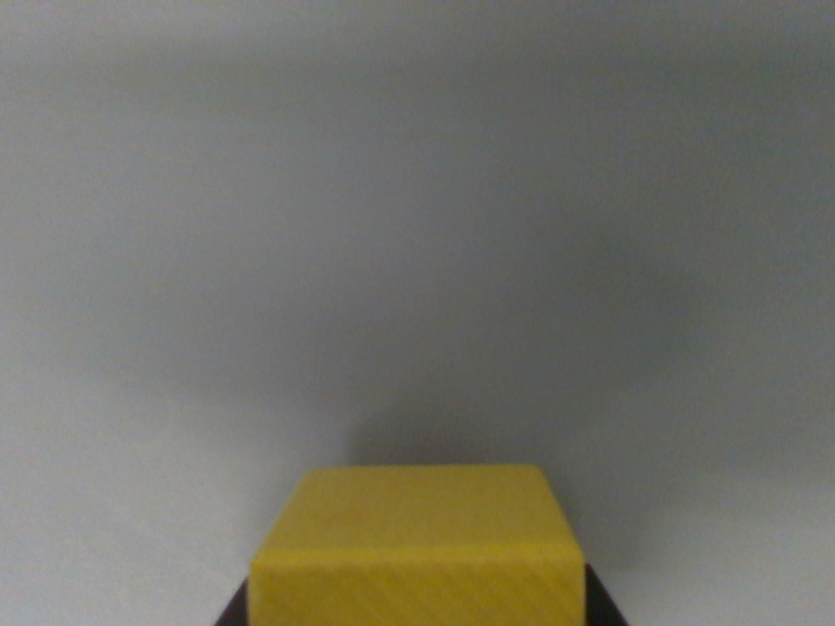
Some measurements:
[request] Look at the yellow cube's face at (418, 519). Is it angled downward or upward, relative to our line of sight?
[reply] upward
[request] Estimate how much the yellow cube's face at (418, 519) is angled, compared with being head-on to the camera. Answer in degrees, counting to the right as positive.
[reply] -1
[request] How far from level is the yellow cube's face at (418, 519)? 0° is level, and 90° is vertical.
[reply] 89 degrees
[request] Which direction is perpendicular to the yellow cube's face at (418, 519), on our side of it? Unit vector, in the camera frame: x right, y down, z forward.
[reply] [-0.01, -1.00, -0.09]
